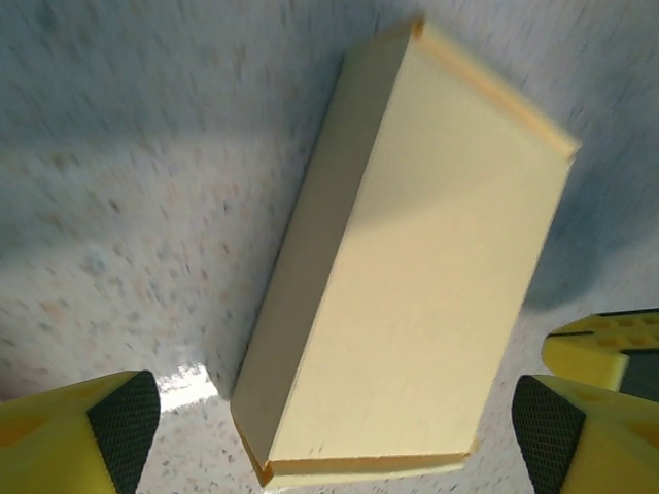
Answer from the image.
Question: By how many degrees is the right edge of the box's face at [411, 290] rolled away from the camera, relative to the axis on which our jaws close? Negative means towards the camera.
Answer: 29

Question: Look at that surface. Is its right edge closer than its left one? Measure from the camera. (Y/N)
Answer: N

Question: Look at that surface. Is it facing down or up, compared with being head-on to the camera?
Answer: Down

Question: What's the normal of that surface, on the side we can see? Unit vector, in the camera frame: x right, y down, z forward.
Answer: (0.47, 0.19, -0.86)

